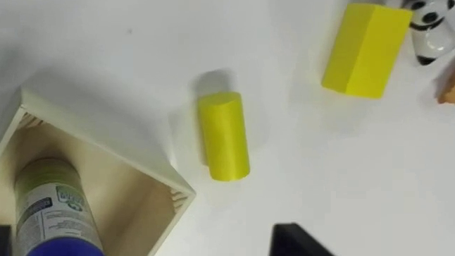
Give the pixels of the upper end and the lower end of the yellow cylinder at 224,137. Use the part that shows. 217,93 and 231,180
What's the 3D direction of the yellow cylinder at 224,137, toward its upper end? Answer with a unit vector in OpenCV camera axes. x=-0.15, y=-0.94, z=-0.30
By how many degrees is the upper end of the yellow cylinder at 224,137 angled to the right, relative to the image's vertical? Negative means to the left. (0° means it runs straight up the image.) -9
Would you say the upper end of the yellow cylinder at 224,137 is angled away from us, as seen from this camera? no
